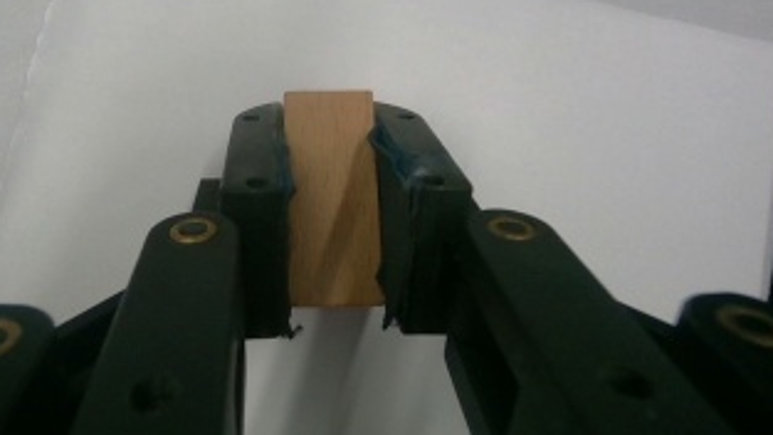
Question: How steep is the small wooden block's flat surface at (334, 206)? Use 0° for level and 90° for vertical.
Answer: 5°

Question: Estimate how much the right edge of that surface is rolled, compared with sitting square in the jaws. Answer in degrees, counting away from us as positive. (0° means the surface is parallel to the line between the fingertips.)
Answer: -1

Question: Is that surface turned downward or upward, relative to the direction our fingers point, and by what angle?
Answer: Up by 24°

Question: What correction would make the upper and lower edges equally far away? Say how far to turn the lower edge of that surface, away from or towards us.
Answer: Turn it away from us by 4°

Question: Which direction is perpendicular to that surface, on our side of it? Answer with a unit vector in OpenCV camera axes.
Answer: (0.15, -0.05, -0.99)

